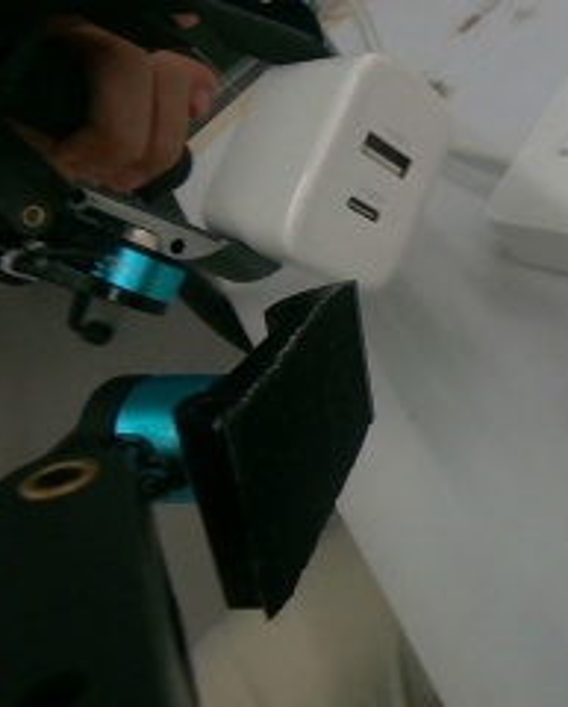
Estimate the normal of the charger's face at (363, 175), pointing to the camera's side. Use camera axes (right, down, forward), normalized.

(0.27, 0.21, -0.94)

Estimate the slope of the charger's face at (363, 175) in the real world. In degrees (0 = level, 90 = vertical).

76 degrees

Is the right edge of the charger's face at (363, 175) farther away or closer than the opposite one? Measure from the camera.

farther away

